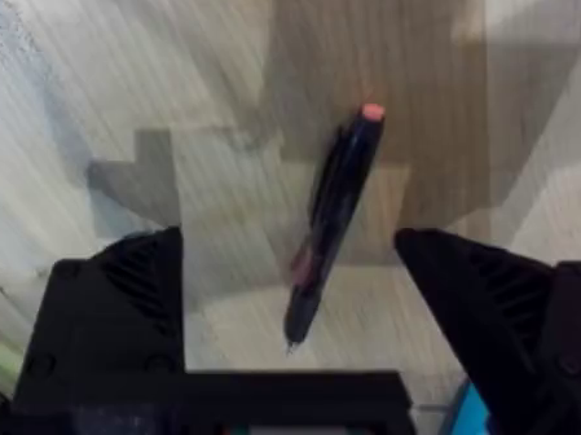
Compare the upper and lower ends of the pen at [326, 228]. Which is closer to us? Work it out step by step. Ends: upper [366, 102]; lower [287, 351]
Axis, lower to upper (right, down, forward): [0.19, -0.76, -0.63]
Result: upper
